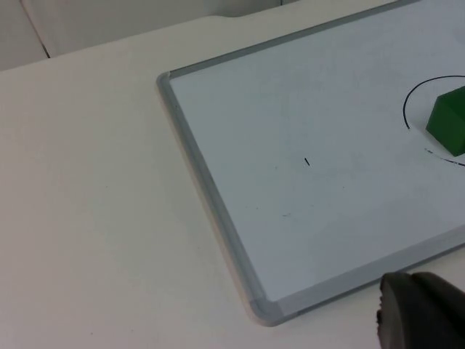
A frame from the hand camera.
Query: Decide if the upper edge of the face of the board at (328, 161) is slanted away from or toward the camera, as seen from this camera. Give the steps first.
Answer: Normal (right, down, forward): [-0.11, -0.65, -0.75]
Result: away
